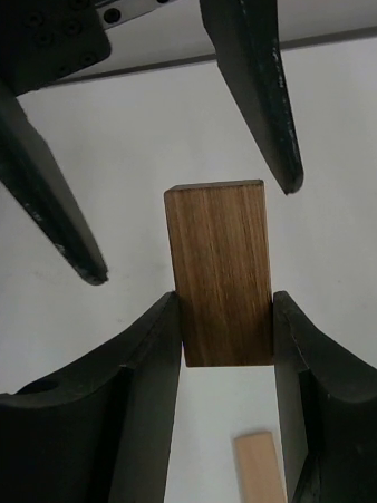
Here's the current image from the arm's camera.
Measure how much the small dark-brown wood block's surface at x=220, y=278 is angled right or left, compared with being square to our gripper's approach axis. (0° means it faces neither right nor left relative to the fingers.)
Left by 4 degrees.

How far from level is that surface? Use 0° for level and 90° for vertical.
43 degrees.

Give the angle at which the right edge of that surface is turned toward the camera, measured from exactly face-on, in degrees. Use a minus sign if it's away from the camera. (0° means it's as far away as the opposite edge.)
7

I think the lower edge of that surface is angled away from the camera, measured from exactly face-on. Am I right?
Yes.

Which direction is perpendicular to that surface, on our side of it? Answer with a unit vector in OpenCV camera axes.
[-0.19, 0.25, -0.95]

